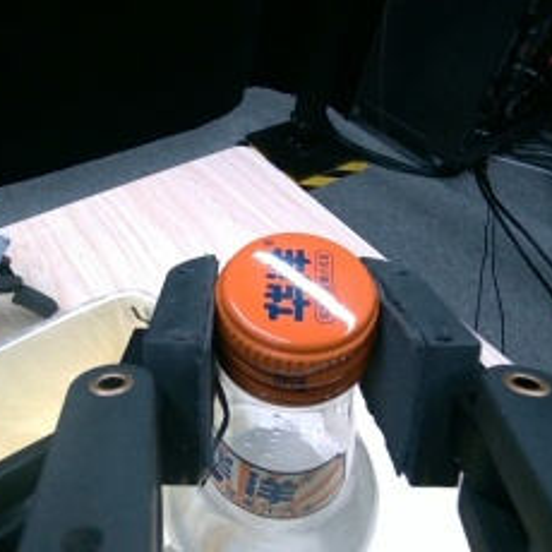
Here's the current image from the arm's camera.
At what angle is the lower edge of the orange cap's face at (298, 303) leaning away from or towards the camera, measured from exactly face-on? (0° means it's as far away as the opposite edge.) towards the camera by 43°
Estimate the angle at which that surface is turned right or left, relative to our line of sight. right by 7°
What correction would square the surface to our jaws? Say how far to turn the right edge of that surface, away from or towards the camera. 0°
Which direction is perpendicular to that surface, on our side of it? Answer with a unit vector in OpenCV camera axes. (0.06, -0.71, -0.70)
